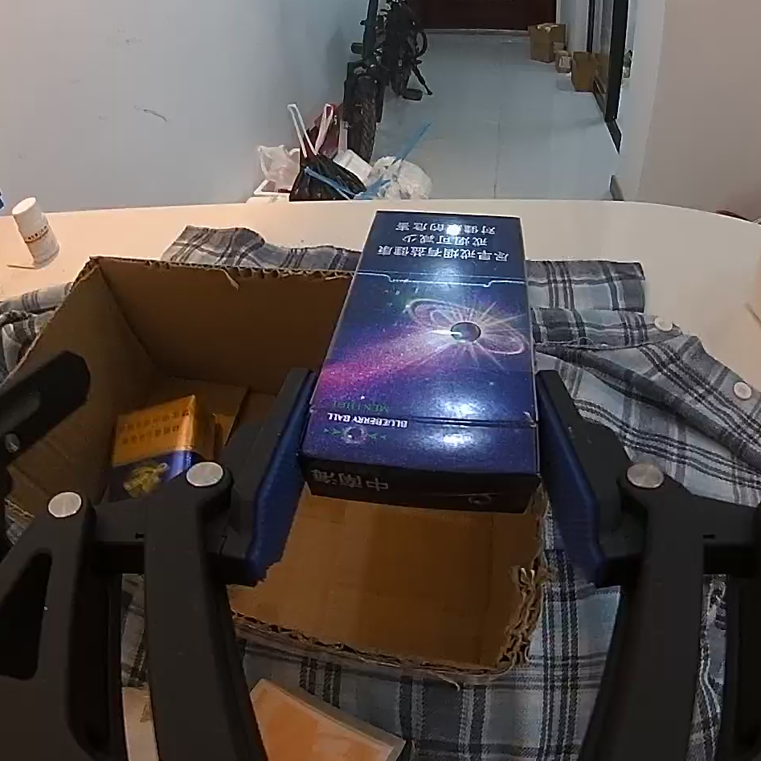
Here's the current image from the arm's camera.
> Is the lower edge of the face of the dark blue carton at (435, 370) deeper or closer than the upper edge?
closer
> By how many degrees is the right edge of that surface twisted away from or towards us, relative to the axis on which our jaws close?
1° towards
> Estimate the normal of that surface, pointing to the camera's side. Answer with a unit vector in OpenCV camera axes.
x=-0.06, y=-0.61, z=-0.79
